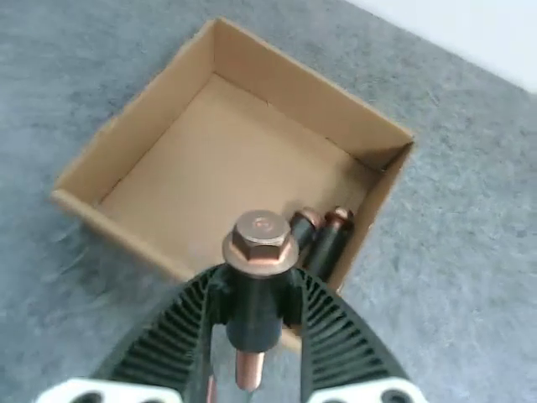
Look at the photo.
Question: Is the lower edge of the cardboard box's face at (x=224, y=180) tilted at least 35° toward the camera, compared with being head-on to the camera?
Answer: no

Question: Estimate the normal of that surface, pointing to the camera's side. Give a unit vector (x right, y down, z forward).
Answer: [0.16, -0.36, -0.92]

